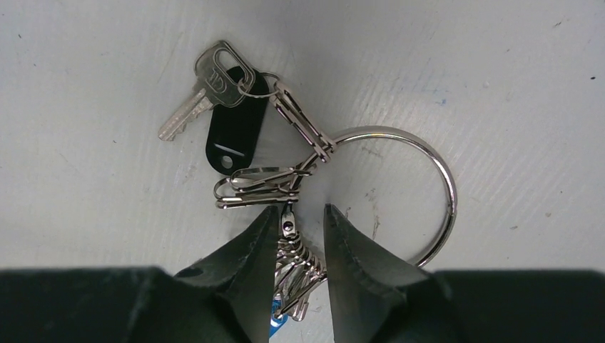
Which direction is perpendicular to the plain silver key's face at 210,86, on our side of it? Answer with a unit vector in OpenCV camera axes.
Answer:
[-0.11, 0.30, -0.95]
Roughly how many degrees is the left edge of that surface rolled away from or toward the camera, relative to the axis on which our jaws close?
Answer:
away by 6 degrees
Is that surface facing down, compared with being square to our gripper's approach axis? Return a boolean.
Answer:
false
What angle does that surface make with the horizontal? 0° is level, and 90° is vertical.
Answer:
7 degrees
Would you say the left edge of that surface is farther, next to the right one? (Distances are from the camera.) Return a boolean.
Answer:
true
